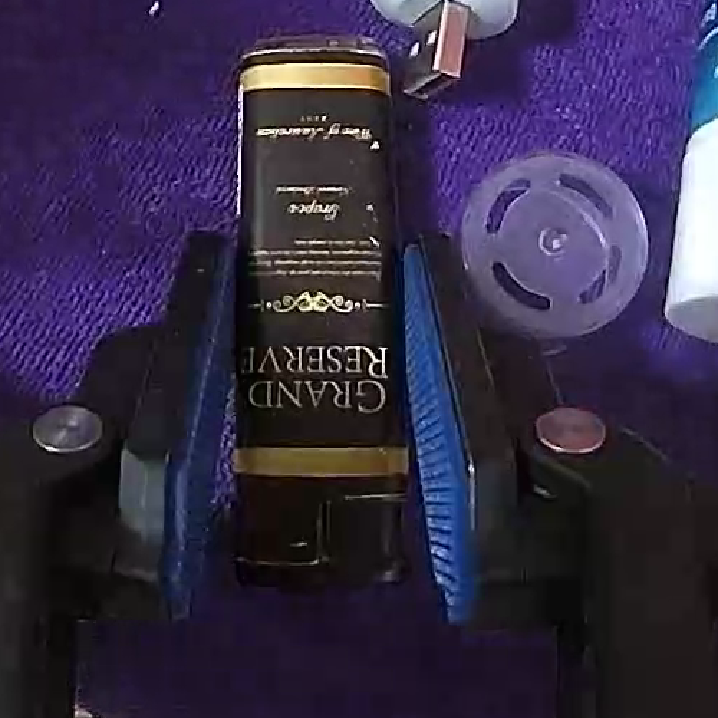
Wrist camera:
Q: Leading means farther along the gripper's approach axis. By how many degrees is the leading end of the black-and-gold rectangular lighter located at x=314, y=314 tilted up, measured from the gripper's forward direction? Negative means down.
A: 49
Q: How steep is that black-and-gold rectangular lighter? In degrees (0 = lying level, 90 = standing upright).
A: 0°
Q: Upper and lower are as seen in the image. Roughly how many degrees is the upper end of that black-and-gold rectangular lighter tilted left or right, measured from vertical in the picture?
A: right by 1°
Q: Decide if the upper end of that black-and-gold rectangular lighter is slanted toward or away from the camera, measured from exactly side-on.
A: away from the camera
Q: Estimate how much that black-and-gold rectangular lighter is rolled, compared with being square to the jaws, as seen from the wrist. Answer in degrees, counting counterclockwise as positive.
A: -1
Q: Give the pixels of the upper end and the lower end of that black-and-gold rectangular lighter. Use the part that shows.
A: x=317, y=37 and x=310, y=588
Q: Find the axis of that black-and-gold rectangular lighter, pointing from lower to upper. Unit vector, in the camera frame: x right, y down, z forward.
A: (0.00, -1.00, 0.10)
